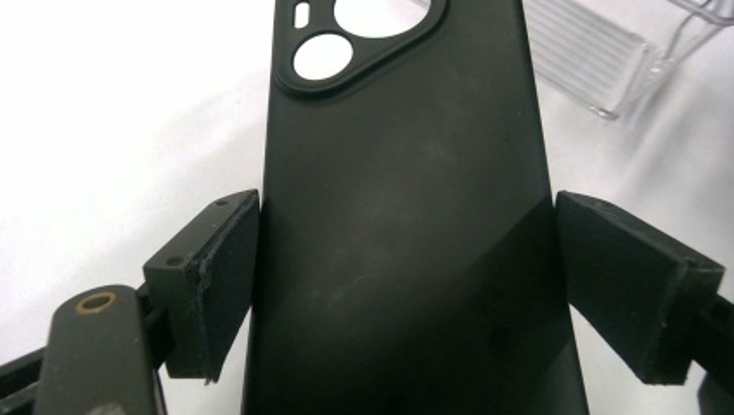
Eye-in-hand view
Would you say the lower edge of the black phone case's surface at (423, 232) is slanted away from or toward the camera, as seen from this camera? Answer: Toward the camera
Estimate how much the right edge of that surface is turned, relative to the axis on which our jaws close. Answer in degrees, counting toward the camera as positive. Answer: 4
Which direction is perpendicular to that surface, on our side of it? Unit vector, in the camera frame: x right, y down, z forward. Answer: [-0.07, -0.31, -0.95]
